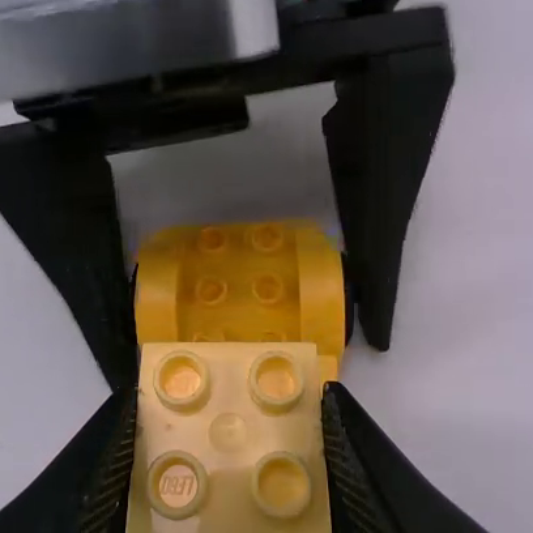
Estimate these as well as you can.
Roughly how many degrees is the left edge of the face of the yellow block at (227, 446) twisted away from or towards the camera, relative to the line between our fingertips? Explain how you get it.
Normal (right, down, forward): [0.04, -0.44, -0.90]
Line between the fingertips: [1.00, -0.01, 0.07]
Result: 1° away from the camera
